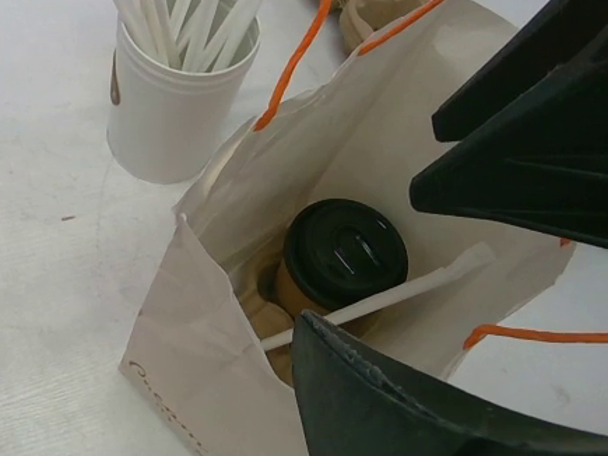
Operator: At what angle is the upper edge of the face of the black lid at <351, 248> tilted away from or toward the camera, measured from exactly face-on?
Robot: 31 deg away from the camera
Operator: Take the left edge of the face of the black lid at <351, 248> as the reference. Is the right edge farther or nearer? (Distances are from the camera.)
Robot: farther
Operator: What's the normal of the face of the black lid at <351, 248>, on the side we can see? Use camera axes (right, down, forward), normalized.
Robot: (0.27, -0.52, -0.81)
